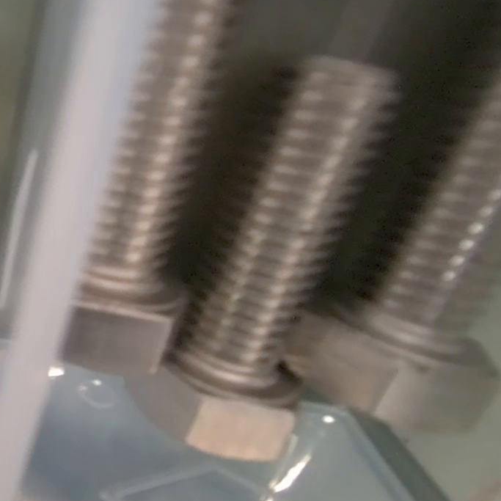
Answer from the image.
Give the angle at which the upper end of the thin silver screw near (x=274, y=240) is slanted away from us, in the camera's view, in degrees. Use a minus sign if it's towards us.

-5

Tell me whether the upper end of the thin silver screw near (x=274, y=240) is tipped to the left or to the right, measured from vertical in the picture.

to the right

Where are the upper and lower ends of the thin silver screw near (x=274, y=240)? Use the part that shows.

(x=352, y=60) and (x=210, y=392)

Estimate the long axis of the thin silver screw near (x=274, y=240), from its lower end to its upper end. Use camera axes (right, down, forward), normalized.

[0.34, -0.93, -0.10]

